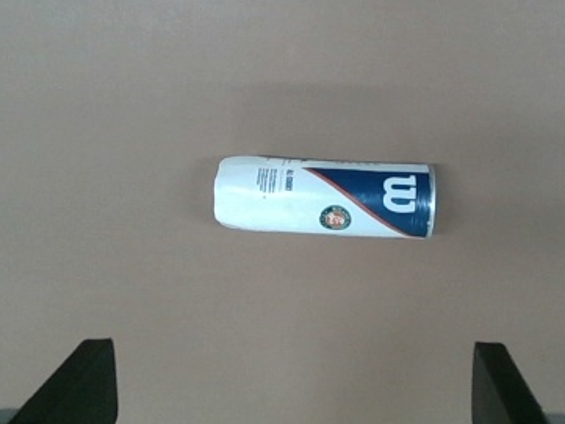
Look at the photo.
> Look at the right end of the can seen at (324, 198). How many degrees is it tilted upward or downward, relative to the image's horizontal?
4° down
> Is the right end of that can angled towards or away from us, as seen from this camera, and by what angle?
1° towards
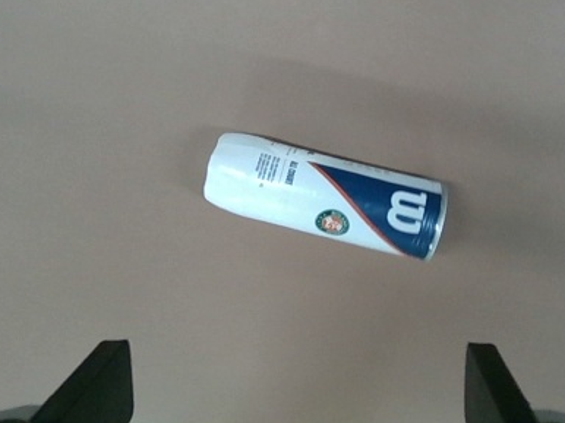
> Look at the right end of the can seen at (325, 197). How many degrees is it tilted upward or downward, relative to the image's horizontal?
16° down
